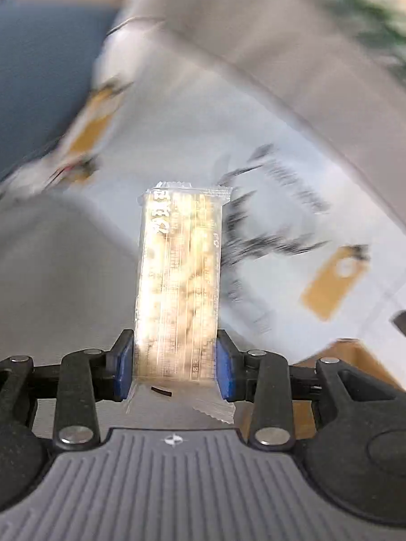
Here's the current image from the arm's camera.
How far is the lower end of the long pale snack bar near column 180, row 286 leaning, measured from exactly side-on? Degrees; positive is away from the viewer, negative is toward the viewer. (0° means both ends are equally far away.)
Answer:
-8
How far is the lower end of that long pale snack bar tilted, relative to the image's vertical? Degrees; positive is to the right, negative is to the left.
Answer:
-3
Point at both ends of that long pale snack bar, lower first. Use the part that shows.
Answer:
column 175, row 388 and column 184, row 183
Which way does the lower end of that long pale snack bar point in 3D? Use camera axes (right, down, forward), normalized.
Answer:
[-0.03, 0.98, -0.17]
